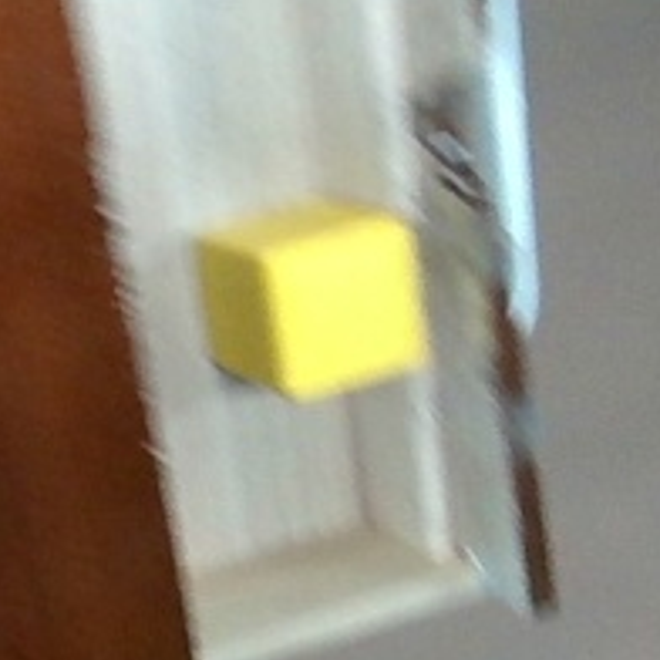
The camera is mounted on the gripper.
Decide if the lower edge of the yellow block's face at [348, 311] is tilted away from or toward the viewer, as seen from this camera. away
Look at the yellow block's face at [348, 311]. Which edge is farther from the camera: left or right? the right edge
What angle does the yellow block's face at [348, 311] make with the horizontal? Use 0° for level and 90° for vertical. 2°
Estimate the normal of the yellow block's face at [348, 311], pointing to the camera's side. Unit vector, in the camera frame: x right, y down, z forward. [0.56, 0.23, -0.80]
